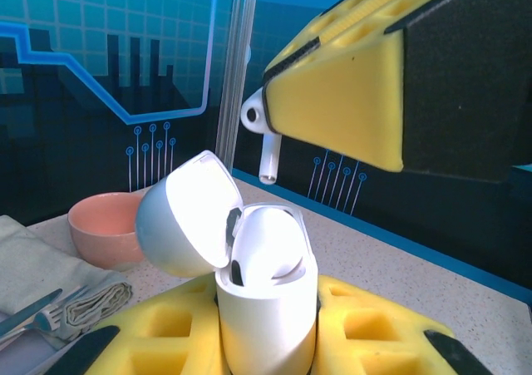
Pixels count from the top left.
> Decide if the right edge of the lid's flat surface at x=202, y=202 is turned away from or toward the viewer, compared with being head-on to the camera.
Away from the viewer.
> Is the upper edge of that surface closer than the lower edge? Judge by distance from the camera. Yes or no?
No.
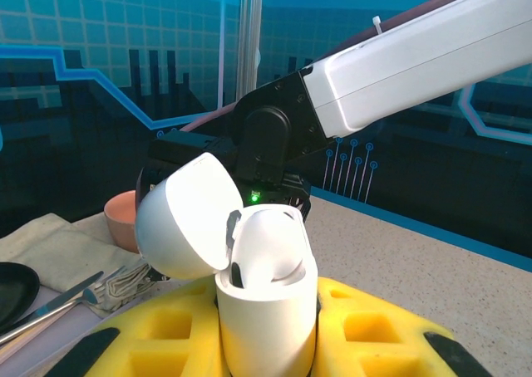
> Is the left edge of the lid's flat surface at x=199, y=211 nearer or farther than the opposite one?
Nearer.
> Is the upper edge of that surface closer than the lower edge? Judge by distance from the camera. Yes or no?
No.
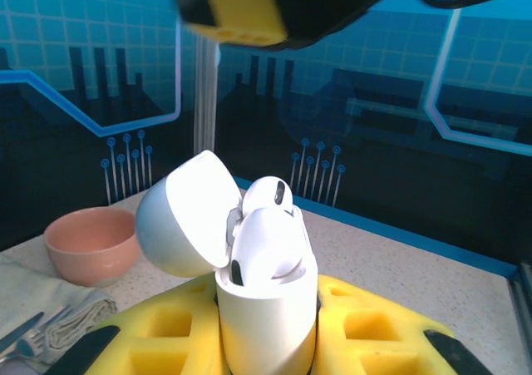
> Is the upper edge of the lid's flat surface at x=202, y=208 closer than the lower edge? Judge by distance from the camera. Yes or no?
No.
